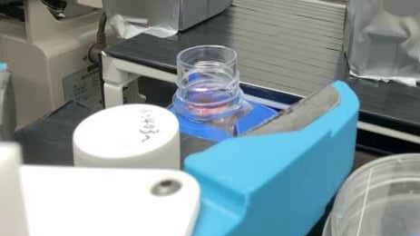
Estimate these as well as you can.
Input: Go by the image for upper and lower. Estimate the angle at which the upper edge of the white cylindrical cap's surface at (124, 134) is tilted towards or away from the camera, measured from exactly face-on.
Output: away by 56°
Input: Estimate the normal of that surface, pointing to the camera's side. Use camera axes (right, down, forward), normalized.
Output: [0.03, -0.84, -0.54]
